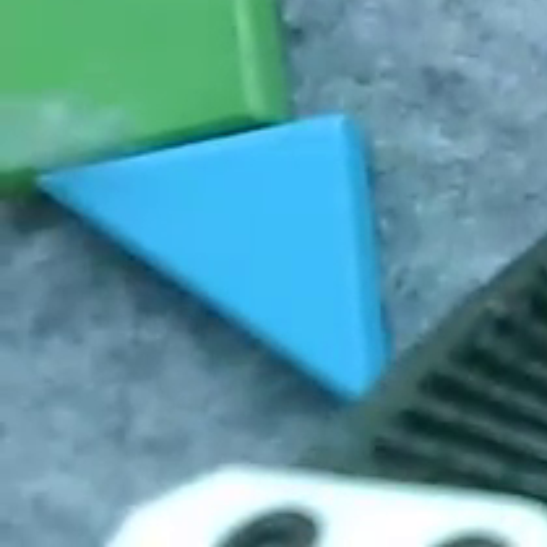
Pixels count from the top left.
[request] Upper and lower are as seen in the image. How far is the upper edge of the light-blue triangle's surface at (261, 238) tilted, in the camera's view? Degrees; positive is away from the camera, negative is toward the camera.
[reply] 2
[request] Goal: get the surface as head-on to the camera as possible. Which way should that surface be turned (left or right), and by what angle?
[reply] Turn it right by 21 degrees.
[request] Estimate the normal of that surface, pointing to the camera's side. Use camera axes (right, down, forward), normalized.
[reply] (-0.36, -0.01, -0.93)
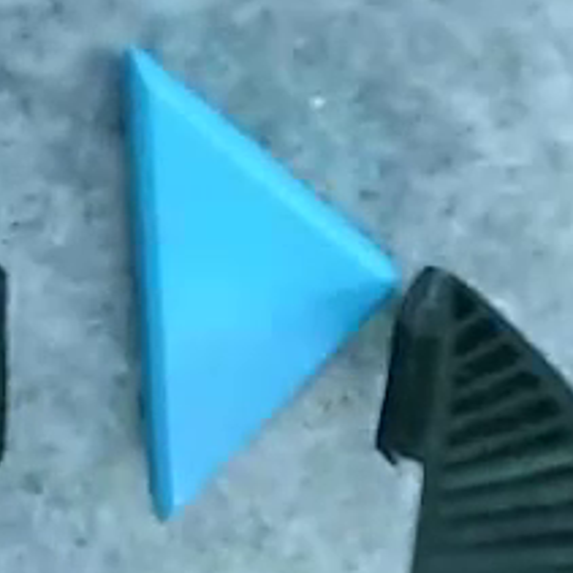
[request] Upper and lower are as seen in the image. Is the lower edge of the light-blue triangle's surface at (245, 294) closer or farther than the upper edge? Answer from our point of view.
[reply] Farther.
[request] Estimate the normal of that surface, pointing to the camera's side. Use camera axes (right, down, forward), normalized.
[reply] (0.15, 0.44, -0.88)
